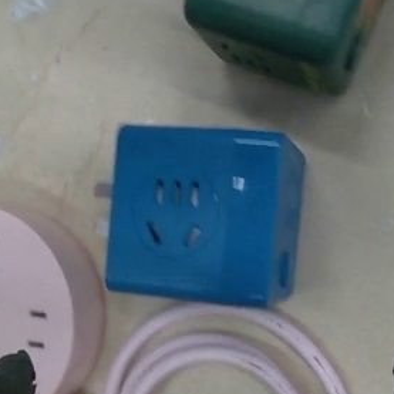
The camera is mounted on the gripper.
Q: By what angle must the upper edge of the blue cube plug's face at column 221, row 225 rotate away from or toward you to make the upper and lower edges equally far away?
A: turn it 3° toward me
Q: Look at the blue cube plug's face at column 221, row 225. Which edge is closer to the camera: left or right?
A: the right edge
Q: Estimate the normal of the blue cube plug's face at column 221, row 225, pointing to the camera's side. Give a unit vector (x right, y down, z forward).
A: x=-0.29, y=-0.10, z=-0.95
